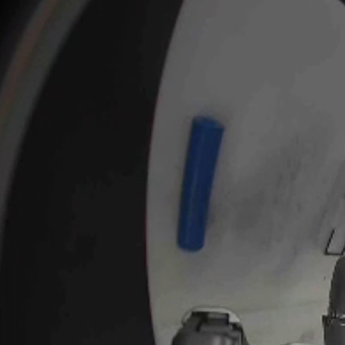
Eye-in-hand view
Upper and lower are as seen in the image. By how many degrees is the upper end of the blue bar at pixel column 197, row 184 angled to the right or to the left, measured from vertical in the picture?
Right by 8°
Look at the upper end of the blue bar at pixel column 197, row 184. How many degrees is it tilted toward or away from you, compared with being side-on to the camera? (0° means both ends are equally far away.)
Toward by 21°
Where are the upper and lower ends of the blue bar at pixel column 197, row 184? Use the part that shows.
column 209, row 118 and column 190, row 250
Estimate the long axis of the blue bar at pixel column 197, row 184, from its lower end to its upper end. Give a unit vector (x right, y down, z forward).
x=0.11, y=-0.94, z=-0.31
